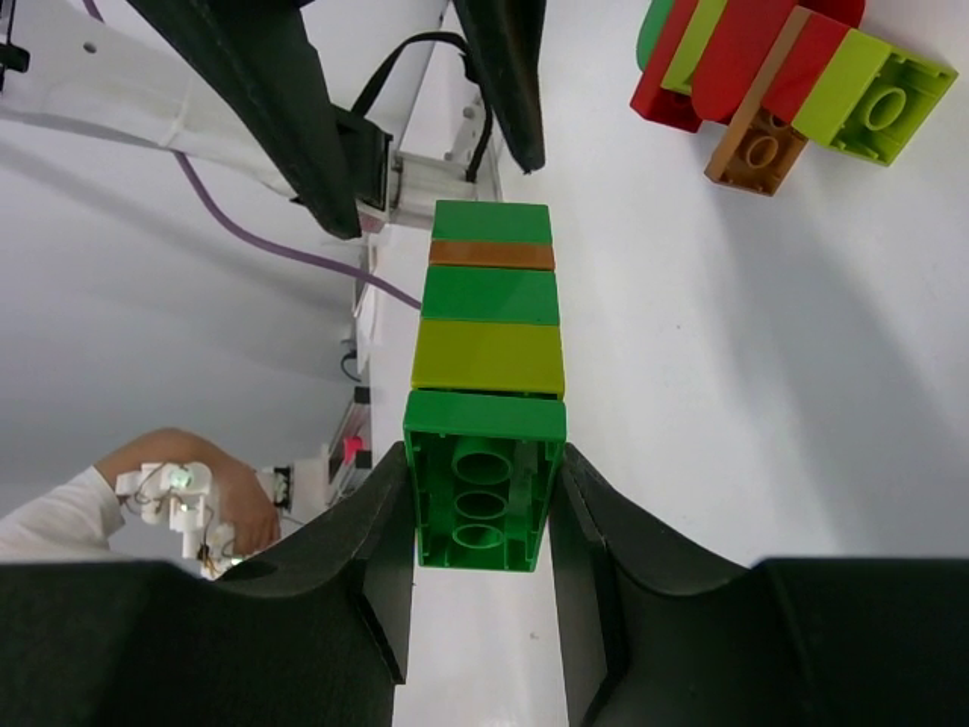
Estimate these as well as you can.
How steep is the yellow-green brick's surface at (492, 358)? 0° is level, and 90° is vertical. 72 degrees
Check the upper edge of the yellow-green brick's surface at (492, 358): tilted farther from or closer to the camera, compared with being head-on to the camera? farther from the camera
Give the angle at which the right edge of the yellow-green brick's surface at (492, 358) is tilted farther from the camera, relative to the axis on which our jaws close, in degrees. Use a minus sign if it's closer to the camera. 2
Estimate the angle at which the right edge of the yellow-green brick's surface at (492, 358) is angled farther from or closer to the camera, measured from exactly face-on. 3 degrees farther from the camera
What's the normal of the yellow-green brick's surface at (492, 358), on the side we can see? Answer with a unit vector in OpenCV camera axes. (0.03, -0.67, -0.74)
